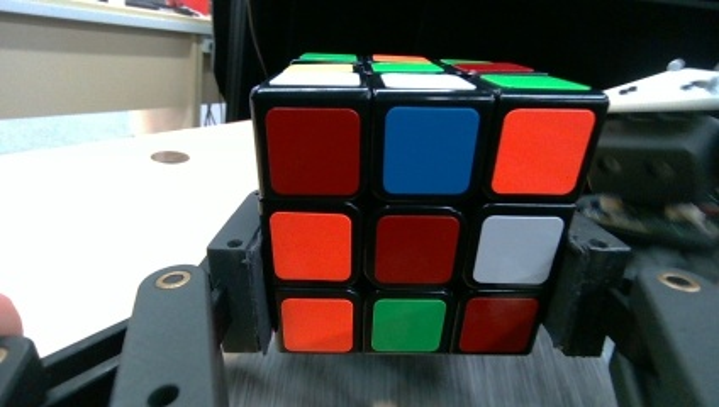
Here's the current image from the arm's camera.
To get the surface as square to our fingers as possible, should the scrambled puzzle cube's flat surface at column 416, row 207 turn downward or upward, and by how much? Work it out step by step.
Normal (right, down, forward): x=0.01, y=0.41, z=-0.91
Fingers: x=0.00, y=-0.30, z=0.95
Result: turn it up by 7°
